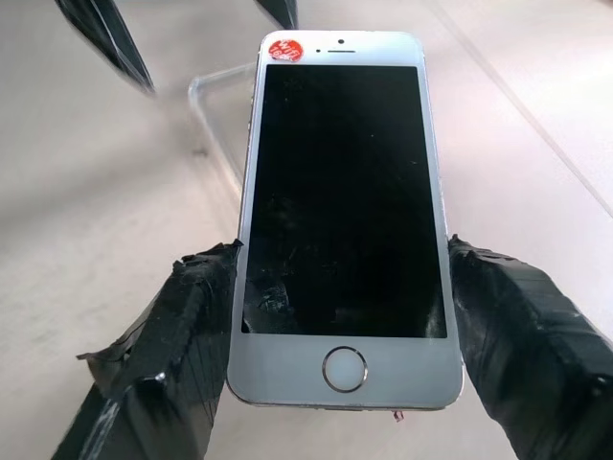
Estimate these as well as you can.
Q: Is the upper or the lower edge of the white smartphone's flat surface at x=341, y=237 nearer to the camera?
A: lower
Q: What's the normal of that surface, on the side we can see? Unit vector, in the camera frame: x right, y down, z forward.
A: (-0.01, -0.41, -0.91)
